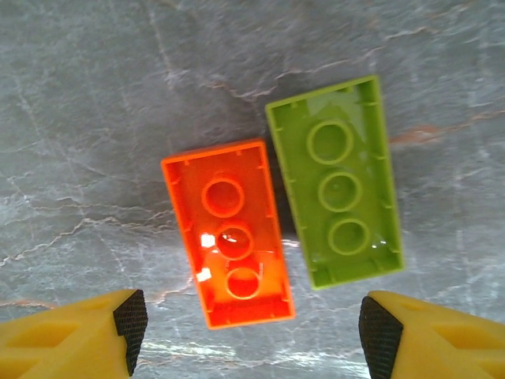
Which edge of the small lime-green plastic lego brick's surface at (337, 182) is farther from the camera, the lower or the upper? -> The lower edge
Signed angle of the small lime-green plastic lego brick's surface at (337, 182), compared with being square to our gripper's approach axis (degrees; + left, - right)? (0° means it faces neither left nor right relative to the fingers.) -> 0
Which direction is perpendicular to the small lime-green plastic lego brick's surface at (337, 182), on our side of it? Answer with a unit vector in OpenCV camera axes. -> (-0.01, 0.27, -0.96)
